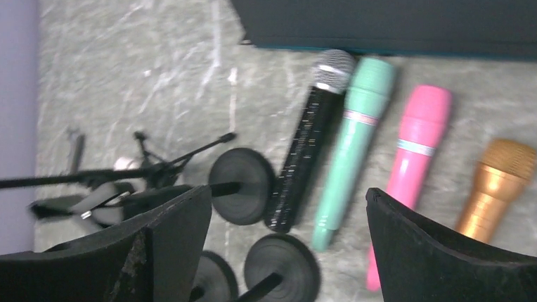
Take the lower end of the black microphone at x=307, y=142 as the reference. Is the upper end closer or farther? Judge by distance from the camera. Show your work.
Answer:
Ends: upper x=340, y=50; lower x=275, y=231
Axis, lower to upper (right, down, forward): [0.30, -0.92, -0.24]
Result: closer
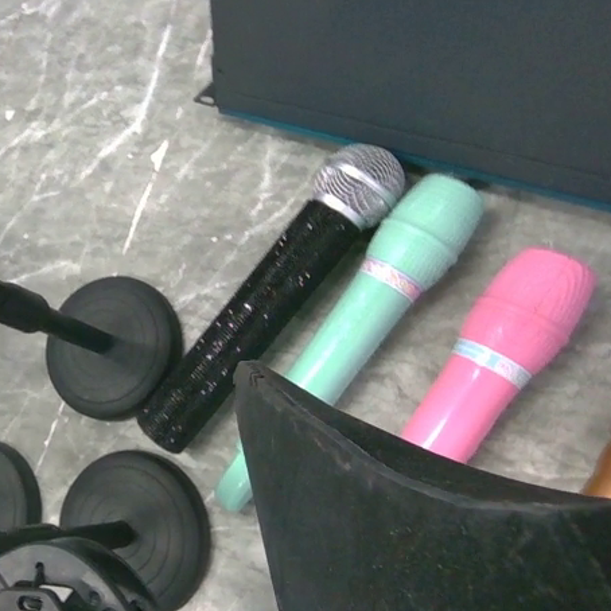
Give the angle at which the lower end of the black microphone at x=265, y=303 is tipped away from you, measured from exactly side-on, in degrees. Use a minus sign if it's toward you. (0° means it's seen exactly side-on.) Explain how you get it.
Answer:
Ends: lower x=152, y=440; upper x=388, y=152
Axis, upper to lower (right, down, forward): [-0.62, 0.78, -0.03]
Result: 0
